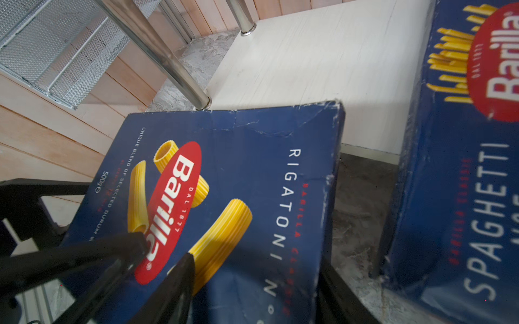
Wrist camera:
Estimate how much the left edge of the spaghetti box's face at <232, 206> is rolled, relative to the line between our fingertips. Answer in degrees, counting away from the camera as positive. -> 25
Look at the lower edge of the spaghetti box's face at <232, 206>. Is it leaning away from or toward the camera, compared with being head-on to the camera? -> toward
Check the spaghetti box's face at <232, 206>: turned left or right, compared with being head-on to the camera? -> left
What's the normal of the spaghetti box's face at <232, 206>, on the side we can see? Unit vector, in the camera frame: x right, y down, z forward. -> (-0.36, -0.40, -0.85)
